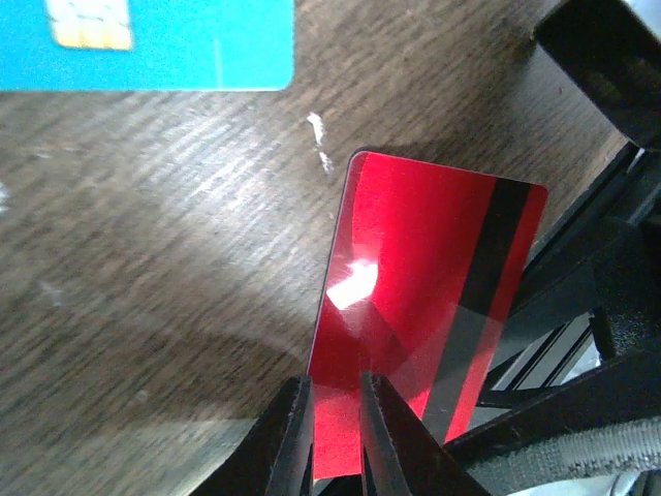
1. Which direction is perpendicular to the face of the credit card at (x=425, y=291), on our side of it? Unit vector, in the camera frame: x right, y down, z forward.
[0.35, 0.32, -0.88]
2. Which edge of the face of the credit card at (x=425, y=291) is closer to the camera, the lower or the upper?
upper
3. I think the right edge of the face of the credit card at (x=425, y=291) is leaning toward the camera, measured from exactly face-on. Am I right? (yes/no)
no
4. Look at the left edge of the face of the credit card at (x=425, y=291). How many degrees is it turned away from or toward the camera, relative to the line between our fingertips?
toward by 21°
